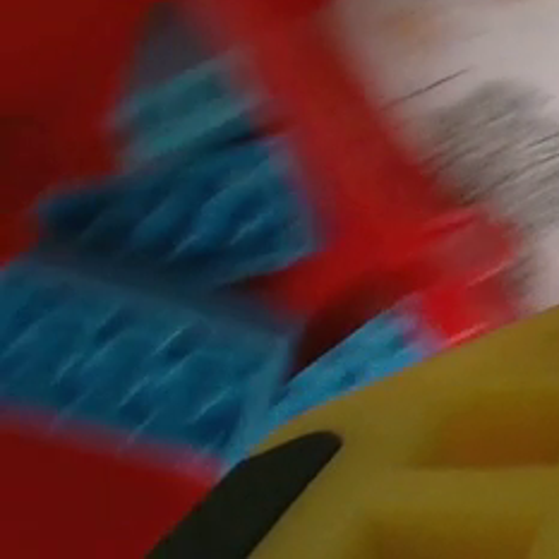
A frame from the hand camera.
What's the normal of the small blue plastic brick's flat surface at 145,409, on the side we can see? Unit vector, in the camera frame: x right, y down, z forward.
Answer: (-0.26, 0.29, -0.92)
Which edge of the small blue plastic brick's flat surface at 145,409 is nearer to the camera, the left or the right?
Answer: Right.
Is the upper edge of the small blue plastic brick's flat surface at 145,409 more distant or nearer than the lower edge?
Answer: Nearer.
